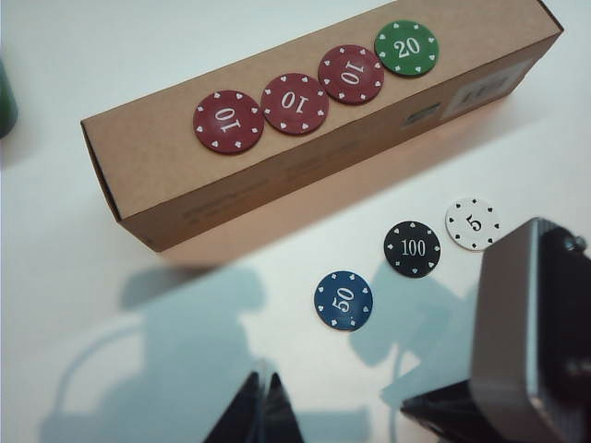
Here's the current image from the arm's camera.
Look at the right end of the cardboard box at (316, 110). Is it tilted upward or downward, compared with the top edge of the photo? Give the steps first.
Ends: right (558, 12); left (103, 195)
Result: upward
